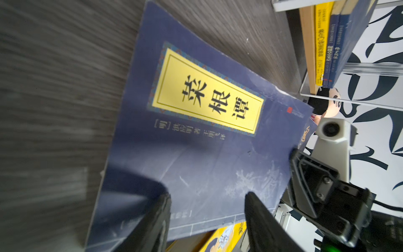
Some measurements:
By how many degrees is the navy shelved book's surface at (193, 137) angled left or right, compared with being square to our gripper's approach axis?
right by 30 degrees
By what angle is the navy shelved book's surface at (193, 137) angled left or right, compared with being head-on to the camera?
right by 26 degrees
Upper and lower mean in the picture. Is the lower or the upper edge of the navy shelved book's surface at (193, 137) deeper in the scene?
lower
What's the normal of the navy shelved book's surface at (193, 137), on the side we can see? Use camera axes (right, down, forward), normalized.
[0.47, 0.25, -0.85]
